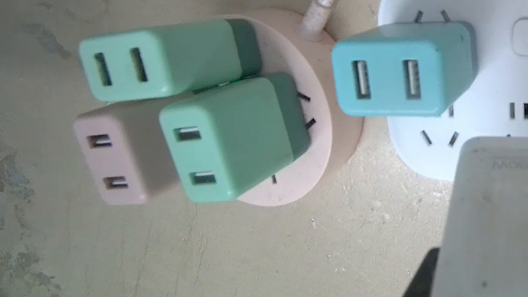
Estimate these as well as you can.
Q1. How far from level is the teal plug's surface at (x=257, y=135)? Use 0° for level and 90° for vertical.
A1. 89°

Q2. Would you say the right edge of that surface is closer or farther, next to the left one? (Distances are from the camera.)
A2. farther

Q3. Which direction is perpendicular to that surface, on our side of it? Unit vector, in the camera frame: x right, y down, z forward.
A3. (0.69, -0.03, -0.73)

